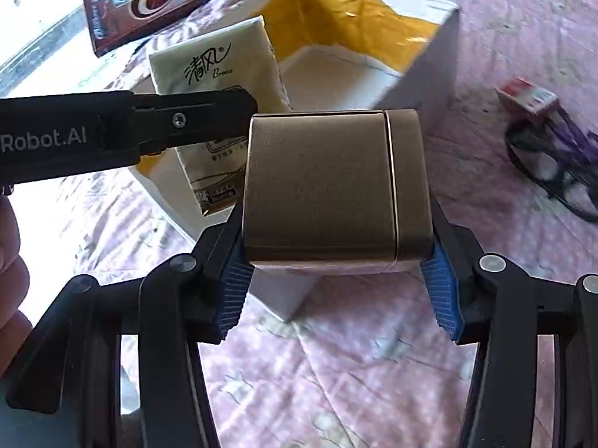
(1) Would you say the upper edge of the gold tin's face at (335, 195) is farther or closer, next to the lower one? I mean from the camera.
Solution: farther
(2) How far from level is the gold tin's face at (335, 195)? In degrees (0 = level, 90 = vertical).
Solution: 21°
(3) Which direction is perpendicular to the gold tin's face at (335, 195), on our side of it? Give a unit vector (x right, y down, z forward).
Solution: (-0.17, -0.16, -0.97)
